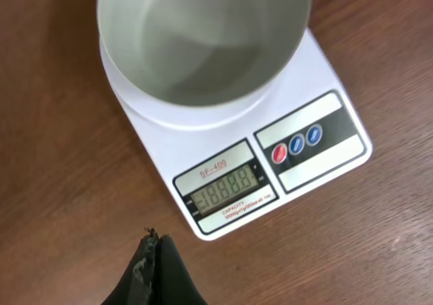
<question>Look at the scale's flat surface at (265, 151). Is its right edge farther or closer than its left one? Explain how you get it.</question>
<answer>Normal (right, down, forward): (0.09, 0.11, -0.99)
Result: farther</answer>
